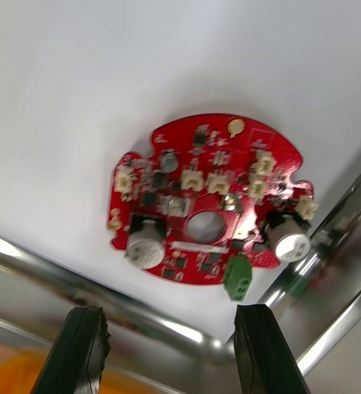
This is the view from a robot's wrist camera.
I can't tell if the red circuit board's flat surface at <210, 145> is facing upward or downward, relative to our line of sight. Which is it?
Downward.
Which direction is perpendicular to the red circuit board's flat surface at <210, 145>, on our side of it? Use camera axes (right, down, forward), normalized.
(0.06, 0.50, -0.86)
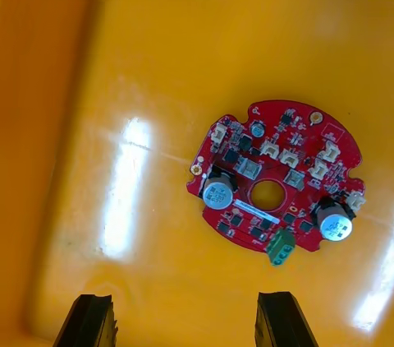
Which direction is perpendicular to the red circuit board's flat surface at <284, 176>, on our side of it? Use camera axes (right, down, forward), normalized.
(-0.13, 0.39, -0.91)
